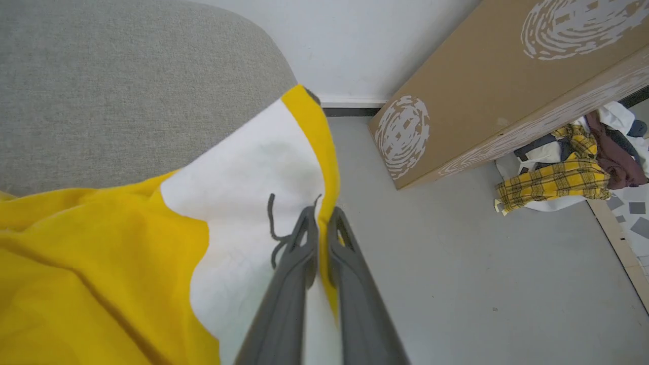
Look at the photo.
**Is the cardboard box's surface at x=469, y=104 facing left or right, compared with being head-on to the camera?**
left

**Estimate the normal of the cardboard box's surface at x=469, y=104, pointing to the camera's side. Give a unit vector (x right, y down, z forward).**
x=-0.83, y=0.14, z=-0.54

